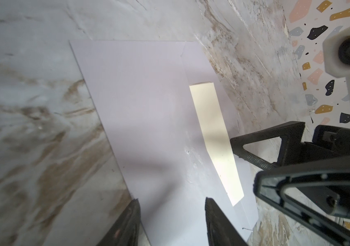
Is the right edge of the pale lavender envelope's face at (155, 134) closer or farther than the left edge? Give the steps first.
Normal (right, down, forward): (0.56, -0.20, -0.80)
Result: Farther
